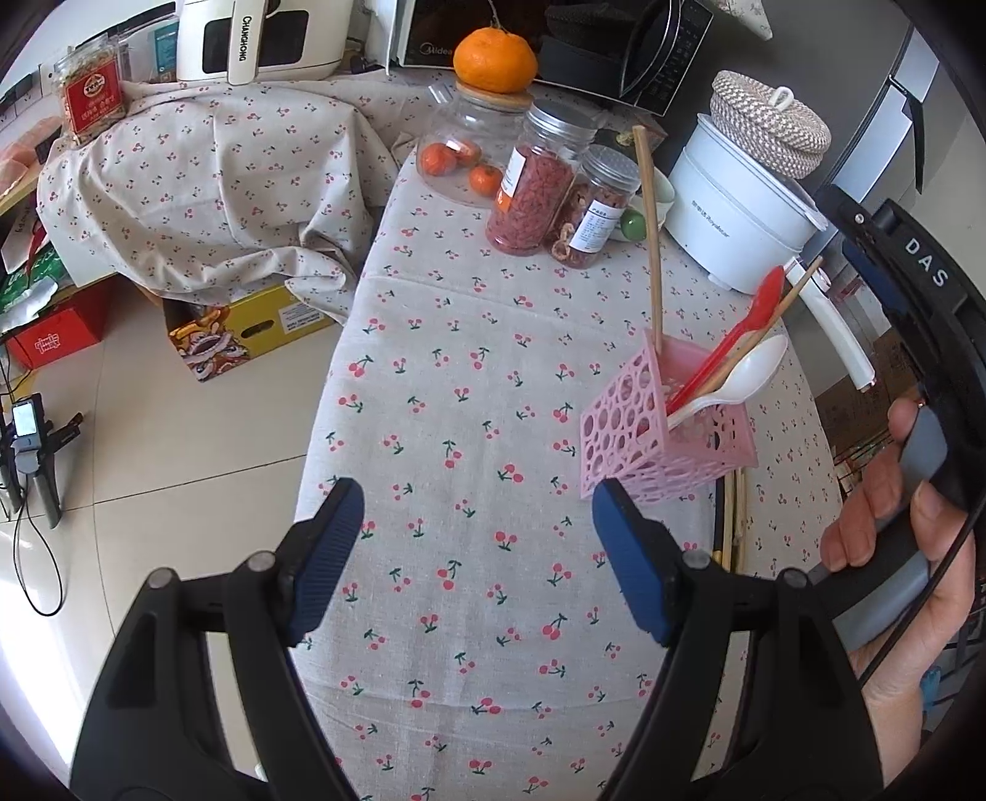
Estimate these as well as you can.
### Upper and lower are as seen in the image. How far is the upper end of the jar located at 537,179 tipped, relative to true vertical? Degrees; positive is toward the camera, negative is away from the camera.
-1

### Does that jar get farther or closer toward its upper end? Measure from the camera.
closer

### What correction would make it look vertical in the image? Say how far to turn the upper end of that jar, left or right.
turn it 24° left

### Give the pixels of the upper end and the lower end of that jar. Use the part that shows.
569,107 and 505,252

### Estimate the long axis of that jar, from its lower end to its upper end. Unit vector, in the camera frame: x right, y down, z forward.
(0.29, -0.45, -0.84)

